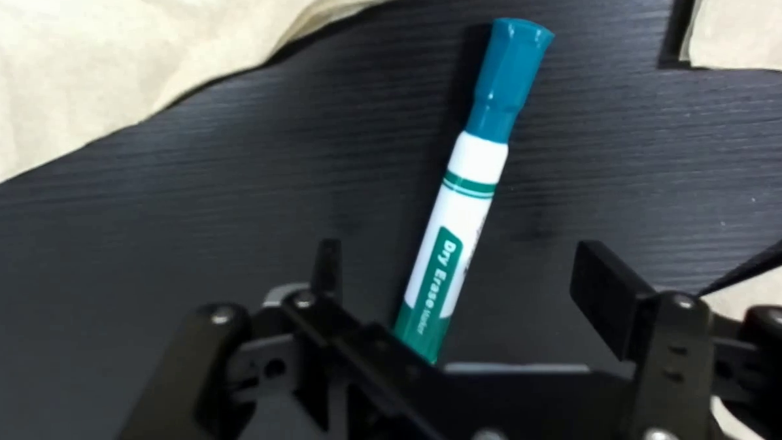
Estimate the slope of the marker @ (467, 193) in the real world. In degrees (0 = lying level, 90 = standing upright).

3 degrees

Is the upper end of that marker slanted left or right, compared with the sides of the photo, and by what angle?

20 degrees right

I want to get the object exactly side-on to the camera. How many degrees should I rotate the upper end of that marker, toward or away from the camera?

turn it 16 degrees away from the camera

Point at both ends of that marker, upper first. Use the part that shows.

(529, 21) and (410, 355)

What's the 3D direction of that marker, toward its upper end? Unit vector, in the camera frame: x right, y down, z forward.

(0.27, -0.90, -0.34)

